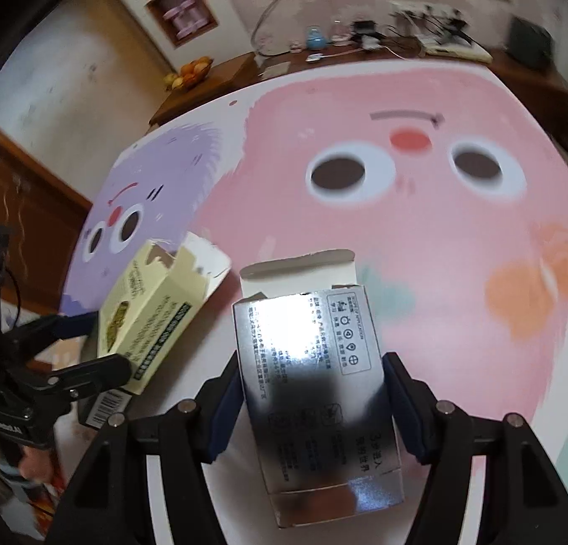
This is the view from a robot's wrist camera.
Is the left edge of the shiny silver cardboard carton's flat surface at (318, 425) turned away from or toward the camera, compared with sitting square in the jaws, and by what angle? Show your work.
Normal (right, down, forward): (-0.06, -0.56, -0.82)
Line between the fingertips: (0.99, 0.00, -0.12)
Result: Toward by 2°.

